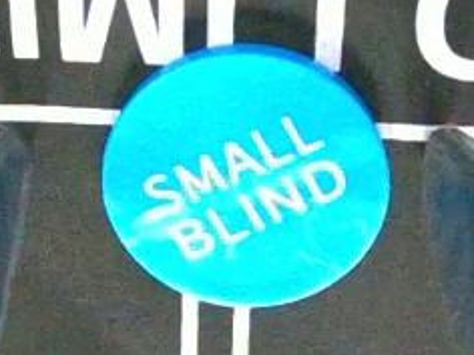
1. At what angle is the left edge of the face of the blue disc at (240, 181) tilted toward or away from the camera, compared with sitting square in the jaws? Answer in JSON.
{"direction": "away", "degrees": 3}
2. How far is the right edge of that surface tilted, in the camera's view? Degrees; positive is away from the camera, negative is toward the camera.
-2
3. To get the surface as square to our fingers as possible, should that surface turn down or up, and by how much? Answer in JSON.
{"turn": "down", "degrees": 32}
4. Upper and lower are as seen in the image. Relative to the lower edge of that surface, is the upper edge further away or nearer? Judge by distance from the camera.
Nearer.
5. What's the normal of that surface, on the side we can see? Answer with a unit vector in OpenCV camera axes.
[-0.04, 0.46, -0.89]
